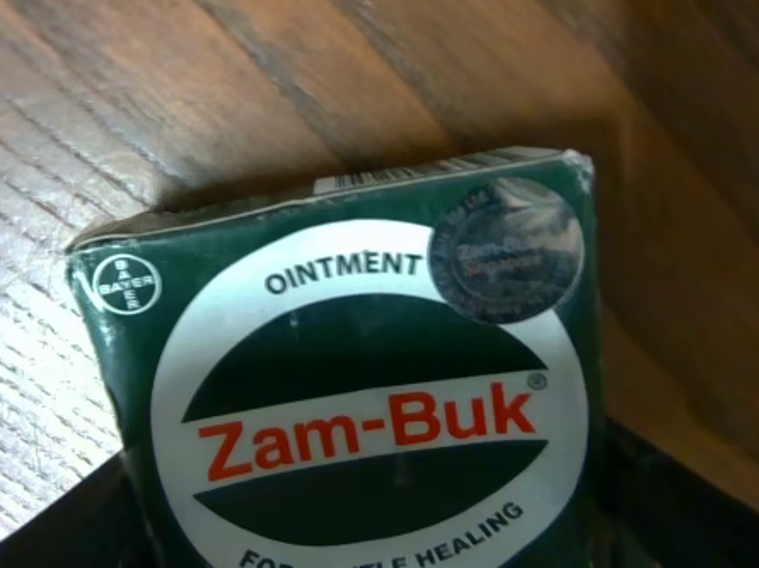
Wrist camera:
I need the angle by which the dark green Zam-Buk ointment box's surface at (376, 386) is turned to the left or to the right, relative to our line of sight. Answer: 5 deg right.
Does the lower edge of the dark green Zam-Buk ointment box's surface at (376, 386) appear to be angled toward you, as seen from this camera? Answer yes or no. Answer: No.
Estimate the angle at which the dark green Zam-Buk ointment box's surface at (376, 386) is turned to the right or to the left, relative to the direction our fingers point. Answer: 3 deg right.
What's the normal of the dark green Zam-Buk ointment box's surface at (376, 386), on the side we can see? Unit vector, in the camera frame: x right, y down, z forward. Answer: (0.09, 0.20, -0.98)
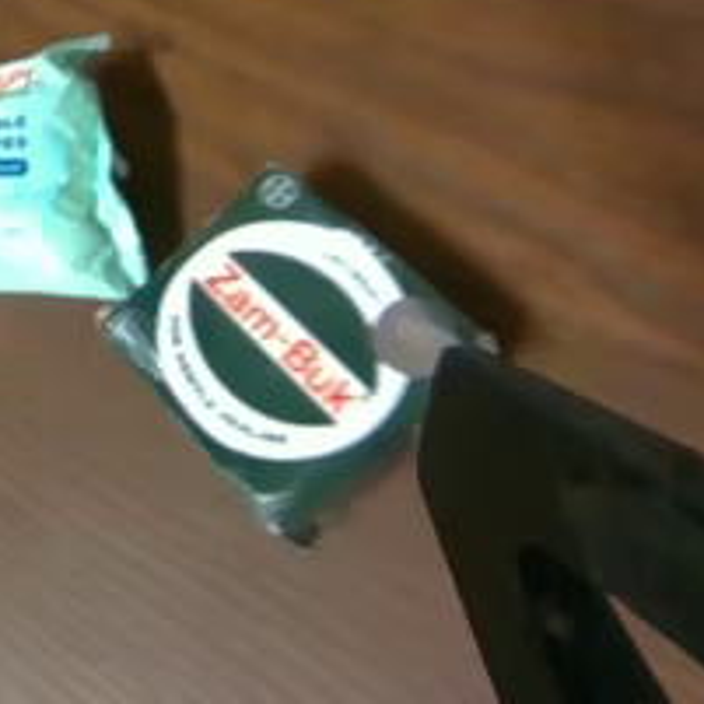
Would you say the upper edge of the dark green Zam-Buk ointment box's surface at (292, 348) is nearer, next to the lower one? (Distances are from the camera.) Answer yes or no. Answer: No.
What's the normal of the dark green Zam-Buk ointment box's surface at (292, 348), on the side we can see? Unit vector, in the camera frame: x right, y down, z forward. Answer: (-0.14, -0.24, -0.96)
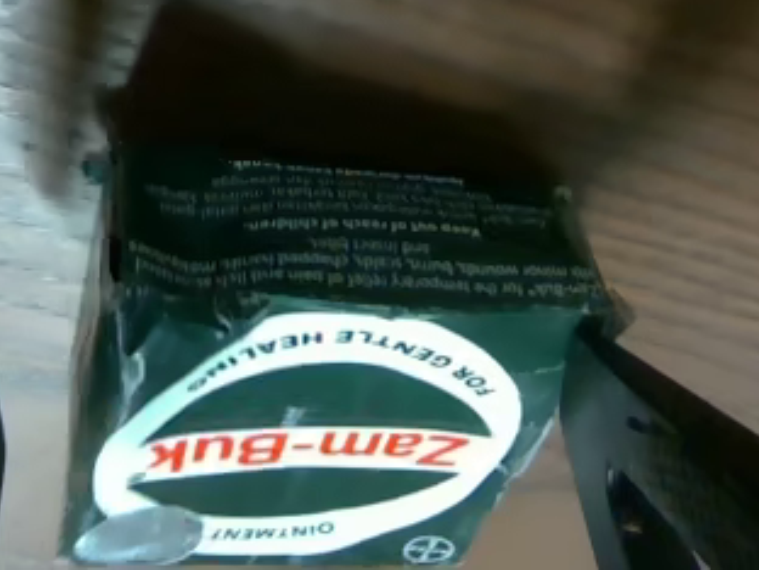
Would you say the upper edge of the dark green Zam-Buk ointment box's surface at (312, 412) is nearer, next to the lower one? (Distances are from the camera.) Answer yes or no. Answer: Yes.
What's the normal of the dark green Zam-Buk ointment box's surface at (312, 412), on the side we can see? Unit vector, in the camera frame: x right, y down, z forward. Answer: (0.25, 0.66, -0.70)
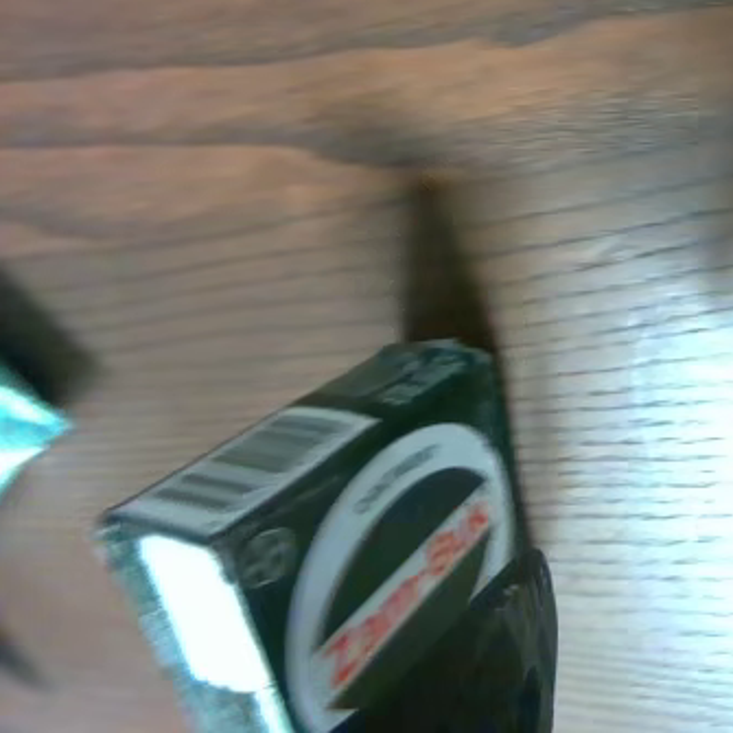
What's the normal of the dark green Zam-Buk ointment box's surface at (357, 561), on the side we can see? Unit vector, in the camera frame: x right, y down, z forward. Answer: (0.73, 0.07, -0.68)
